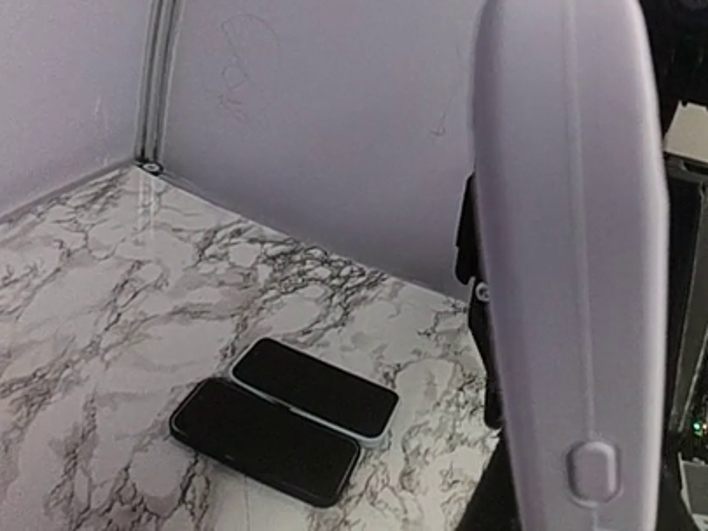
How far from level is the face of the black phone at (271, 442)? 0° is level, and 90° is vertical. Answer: 1°
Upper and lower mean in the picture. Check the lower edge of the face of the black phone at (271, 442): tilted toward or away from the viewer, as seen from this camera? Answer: toward
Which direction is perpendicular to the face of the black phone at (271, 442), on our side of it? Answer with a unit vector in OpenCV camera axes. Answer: (0.16, -0.82, -0.54)
